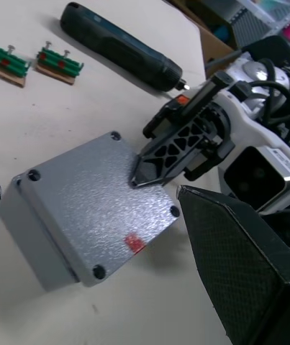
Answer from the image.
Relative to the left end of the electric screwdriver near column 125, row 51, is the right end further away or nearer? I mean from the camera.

Further away

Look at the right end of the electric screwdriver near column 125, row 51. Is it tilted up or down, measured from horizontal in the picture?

Down

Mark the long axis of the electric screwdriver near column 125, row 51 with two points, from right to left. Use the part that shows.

column 186, row 91 and column 63, row 11

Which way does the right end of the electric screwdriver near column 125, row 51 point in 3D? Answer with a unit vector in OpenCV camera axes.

[0.76, 0.42, 0.49]

